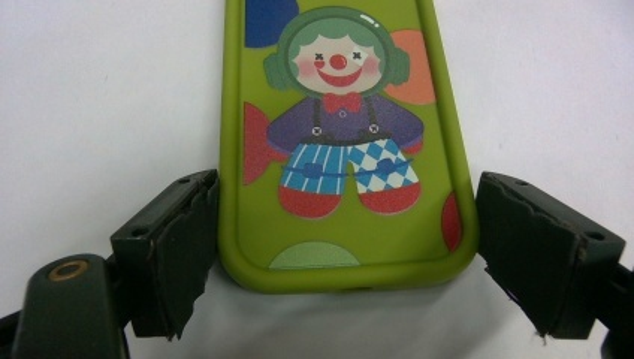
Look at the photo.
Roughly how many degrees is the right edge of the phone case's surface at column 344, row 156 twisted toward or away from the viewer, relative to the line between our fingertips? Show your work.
Normal (right, down, forward): [0.04, -0.27, -0.96]
Line between the fingertips: [1.00, 0.00, 0.00]
Result: Away by 3 degrees.
